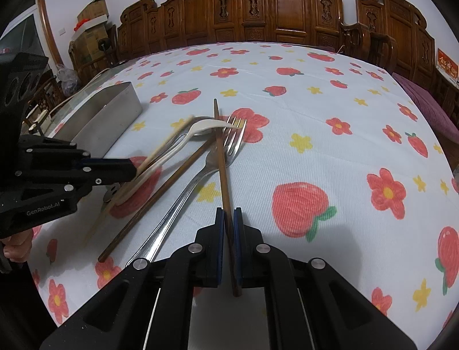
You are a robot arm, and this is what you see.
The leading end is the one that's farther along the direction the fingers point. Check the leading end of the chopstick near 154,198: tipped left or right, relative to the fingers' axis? Right
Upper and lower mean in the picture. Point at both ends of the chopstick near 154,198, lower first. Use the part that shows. 99,261 and 215,137
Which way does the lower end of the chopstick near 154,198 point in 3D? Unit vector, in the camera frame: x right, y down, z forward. (-0.59, 0.69, -0.42)
